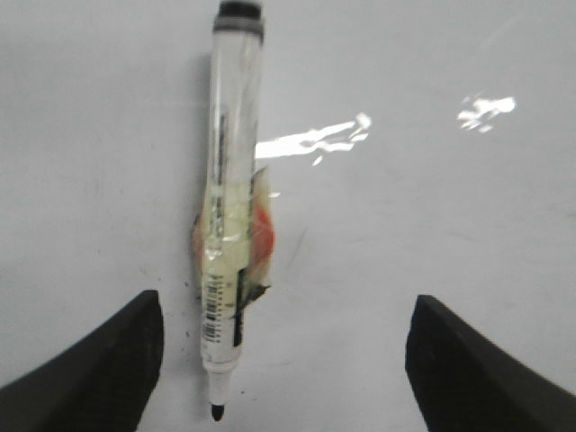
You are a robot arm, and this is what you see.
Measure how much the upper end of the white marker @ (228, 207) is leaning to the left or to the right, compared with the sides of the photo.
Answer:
Right by 3°.
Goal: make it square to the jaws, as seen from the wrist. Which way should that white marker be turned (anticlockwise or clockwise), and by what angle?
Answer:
Turn it anticlockwise by 2°.
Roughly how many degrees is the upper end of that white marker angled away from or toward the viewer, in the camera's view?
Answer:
Toward by 14°.
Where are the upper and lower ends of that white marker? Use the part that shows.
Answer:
(237, 1) and (216, 420)
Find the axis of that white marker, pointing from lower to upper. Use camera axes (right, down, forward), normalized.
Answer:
x=0.07, y=-0.98, z=-0.20
